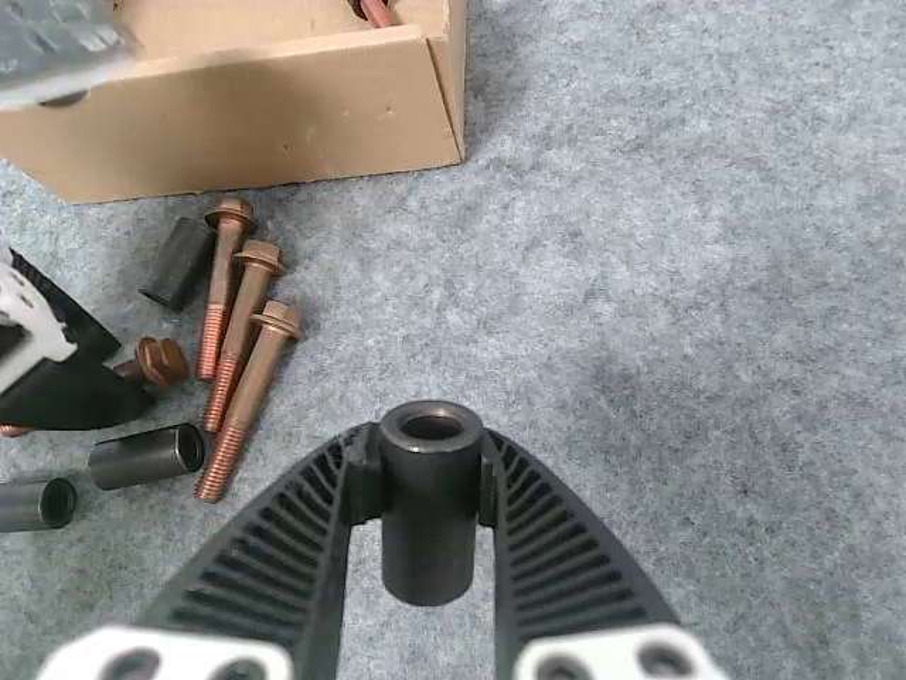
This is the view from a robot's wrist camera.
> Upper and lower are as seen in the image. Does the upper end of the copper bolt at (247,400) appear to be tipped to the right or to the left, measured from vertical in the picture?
Right.
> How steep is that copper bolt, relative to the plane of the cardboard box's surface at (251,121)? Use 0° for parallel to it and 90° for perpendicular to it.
70°.
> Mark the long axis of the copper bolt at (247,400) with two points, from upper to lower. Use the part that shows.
(285,304) and (205,502)
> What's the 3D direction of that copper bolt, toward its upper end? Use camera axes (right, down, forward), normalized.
(0.32, -0.93, 0.19)
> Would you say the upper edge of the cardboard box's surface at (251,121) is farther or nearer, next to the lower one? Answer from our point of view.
Nearer.
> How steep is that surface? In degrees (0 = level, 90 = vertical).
90°.
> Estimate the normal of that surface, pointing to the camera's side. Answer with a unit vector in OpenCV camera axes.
(-0.02, 0.93, -0.37)
